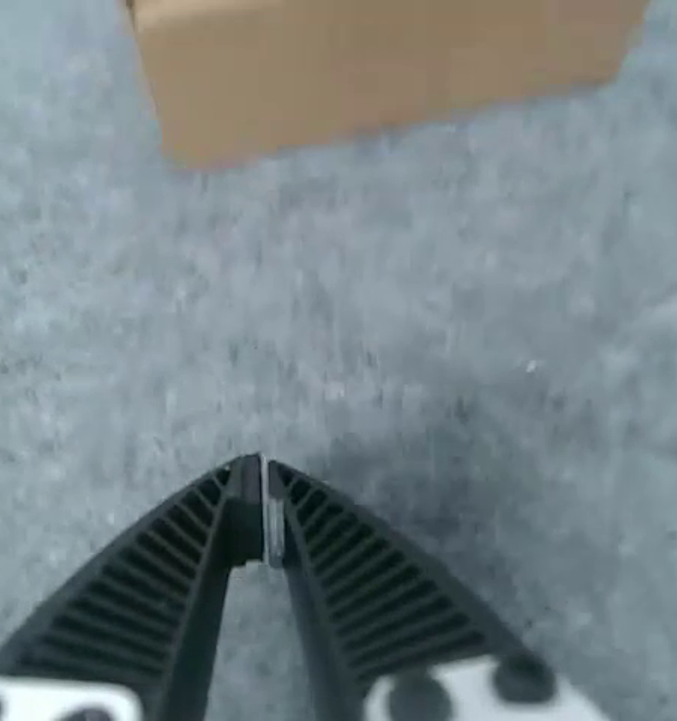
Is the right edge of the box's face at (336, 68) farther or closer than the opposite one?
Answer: farther
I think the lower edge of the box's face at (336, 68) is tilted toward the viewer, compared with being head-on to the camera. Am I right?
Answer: nope
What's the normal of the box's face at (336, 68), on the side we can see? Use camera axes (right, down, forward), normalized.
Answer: [0.28, 0.83, -0.49]
